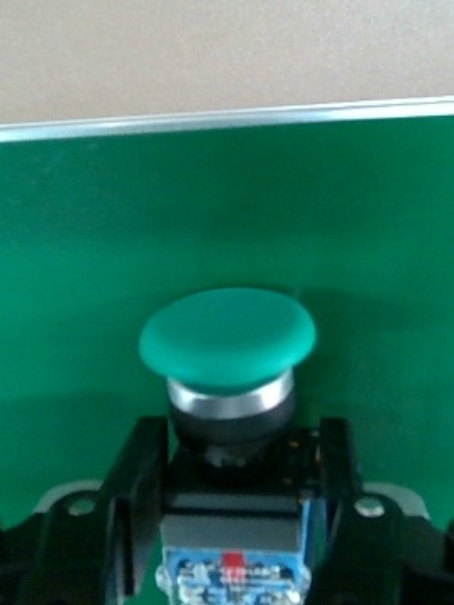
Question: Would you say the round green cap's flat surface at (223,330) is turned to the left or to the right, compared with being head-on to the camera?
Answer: Left

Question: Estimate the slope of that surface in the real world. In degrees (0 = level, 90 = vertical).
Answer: 75 degrees

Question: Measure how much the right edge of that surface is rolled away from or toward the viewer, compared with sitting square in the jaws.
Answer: 3 degrees toward

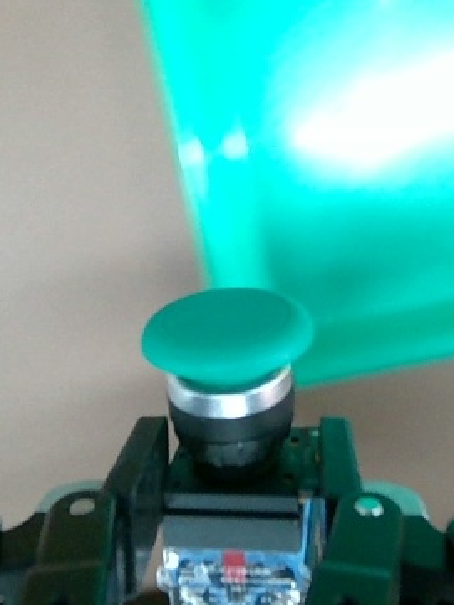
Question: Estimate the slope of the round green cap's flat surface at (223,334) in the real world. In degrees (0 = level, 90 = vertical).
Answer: 73 degrees

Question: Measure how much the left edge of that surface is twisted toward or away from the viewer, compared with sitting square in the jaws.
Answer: 5 degrees away

